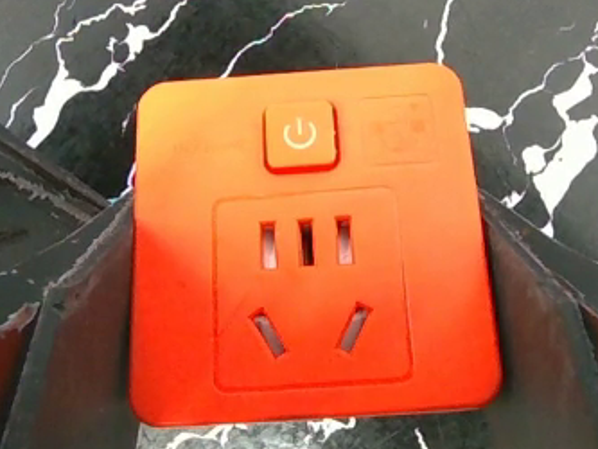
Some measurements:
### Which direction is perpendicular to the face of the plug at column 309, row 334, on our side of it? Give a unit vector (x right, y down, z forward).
x=-0.08, y=-0.21, z=-0.97

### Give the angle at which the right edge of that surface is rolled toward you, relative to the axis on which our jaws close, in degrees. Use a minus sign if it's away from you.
2

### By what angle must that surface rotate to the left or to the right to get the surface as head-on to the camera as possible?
turn it 3° right

